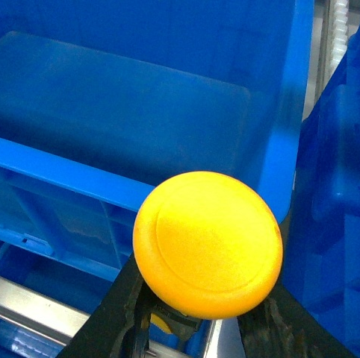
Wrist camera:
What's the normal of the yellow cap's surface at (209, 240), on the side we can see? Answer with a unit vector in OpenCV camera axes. (0.10, -0.46, -0.88)
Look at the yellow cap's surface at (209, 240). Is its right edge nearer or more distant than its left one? more distant
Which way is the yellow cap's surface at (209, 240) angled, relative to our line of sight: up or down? up
